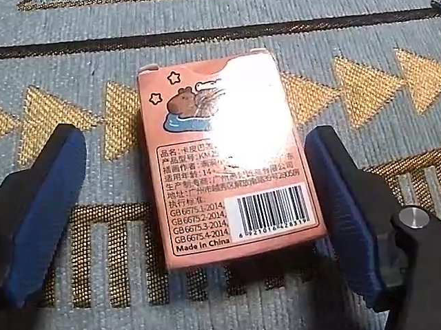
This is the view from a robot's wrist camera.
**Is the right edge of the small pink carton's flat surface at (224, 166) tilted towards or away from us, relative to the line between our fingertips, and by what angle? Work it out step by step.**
Normal (right, down, forward): [0.06, -0.30, -0.95]
Line between the fingertips: [1.00, -0.01, 0.08]
Result: 1° towards us

